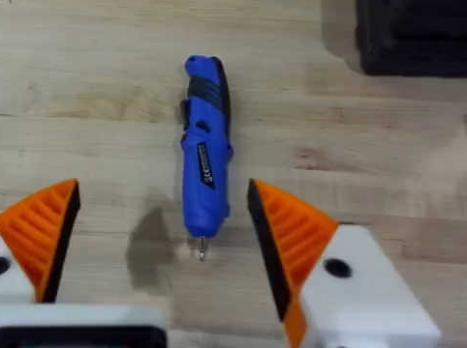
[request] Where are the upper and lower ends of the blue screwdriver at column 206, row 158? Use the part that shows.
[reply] column 208, row 55 and column 203, row 260
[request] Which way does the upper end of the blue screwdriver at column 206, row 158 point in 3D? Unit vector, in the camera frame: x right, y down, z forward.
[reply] [0.00, -0.97, 0.25]
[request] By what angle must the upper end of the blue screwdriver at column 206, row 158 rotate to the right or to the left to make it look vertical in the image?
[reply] Turn it to the left by 1 degree.
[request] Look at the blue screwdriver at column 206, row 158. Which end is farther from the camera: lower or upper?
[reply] The upper end.
